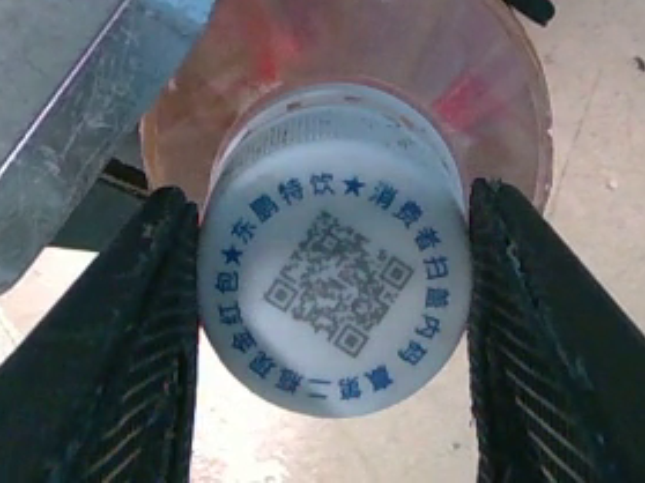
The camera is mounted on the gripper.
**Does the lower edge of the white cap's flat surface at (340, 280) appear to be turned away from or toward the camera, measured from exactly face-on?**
away from the camera

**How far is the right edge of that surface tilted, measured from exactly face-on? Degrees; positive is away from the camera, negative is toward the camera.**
2

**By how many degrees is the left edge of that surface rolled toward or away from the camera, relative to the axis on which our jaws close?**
2 degrees toward the camera

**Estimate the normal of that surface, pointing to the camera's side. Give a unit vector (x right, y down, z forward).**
x=0.02, y=0.36, z=-0.93

